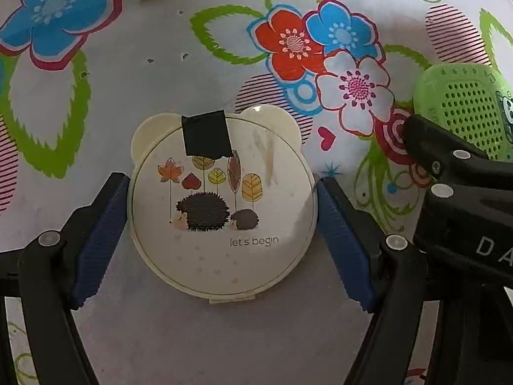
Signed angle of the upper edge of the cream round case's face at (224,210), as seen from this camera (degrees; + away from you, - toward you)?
0
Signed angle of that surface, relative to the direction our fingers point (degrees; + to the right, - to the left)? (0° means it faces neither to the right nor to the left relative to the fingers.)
0
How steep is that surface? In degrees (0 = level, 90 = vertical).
2 degrees.
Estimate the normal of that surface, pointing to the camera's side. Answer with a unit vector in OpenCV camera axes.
x=0.13, y=-0.07, z=-0.99
